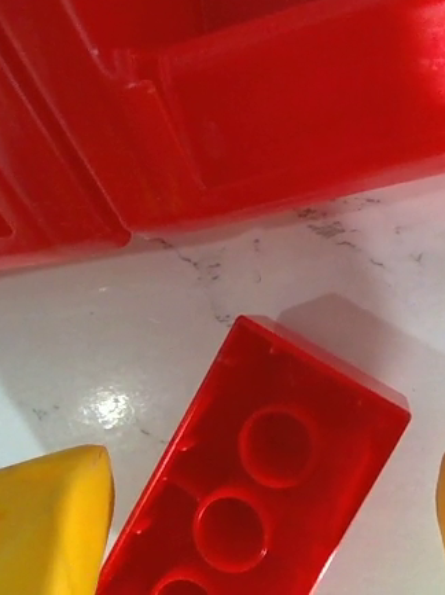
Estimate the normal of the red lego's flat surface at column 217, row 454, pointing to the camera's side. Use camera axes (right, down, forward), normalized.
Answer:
x=-0.37, y=-0.05, z=-0.93
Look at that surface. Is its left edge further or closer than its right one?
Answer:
Further.
